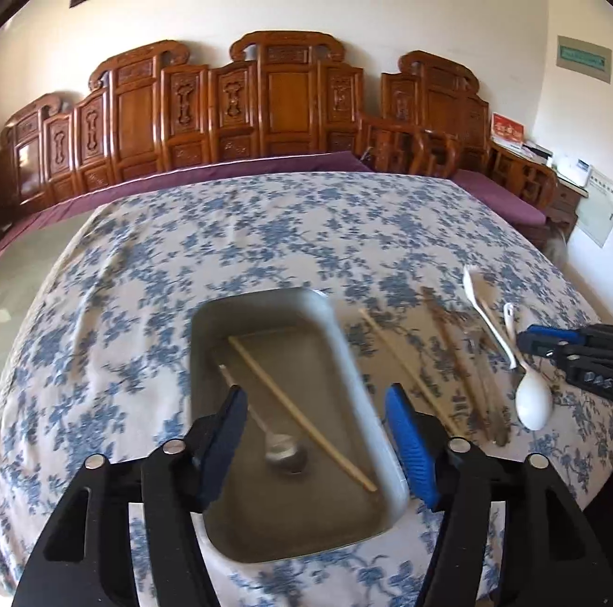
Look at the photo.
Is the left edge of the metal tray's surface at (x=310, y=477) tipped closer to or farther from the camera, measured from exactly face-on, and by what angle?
closer by 1°
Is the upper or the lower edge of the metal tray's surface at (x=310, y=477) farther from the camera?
upper
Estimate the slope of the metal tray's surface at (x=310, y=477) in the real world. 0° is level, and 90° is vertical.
1°
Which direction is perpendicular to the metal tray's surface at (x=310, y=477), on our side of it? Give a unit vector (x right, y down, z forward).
[0.02, -0.71, -0.70]
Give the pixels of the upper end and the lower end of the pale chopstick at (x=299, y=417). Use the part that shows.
(x=229, y=336) and (x=374, y=492)
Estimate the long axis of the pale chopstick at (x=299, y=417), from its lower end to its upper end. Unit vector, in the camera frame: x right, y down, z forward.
[-0.64, -0.55, 0.54]
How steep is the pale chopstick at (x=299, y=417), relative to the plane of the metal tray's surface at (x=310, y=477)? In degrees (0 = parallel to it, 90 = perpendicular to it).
0°
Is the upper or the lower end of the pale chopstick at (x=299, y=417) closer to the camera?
lower
